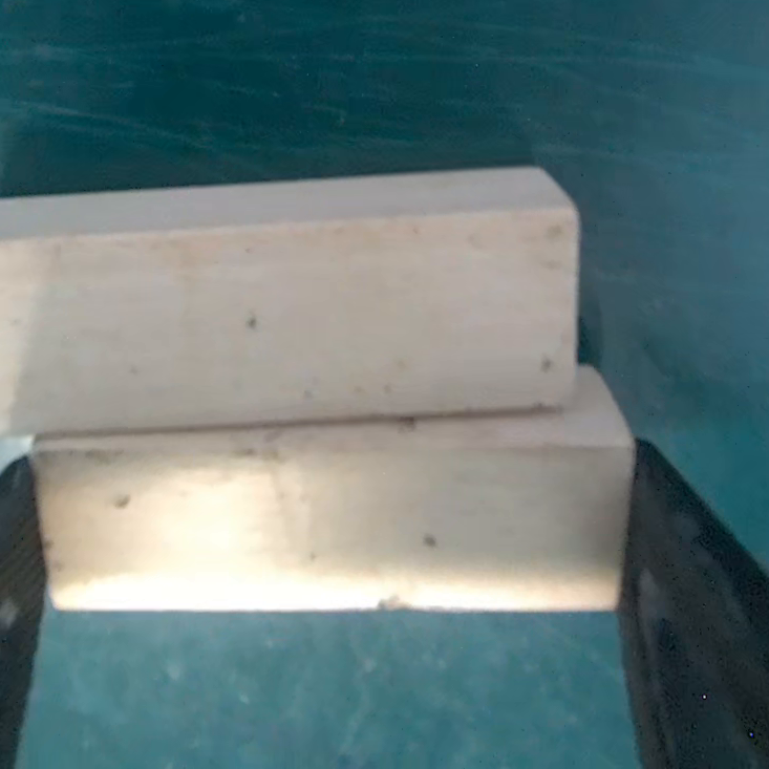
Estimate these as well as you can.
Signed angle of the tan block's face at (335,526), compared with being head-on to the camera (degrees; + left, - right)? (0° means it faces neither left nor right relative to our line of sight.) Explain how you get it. Normal (right, down, forward): (0.06, 0.54, -0.84)
Result: 0
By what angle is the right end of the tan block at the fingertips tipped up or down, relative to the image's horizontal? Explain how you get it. Ends: right (651,514); left (23,529)
Result: 1 deg up
